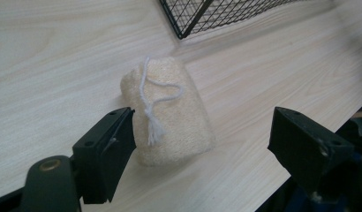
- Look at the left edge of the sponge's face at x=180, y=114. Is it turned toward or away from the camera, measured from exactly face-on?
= toward the camera
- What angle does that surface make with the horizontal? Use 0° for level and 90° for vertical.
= 4 deg
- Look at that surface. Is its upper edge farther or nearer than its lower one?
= farther
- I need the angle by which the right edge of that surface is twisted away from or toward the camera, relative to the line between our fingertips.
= 24 deg away from the camera
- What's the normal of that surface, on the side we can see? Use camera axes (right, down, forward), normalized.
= x=0.39, y=-0.27, z=-0.88
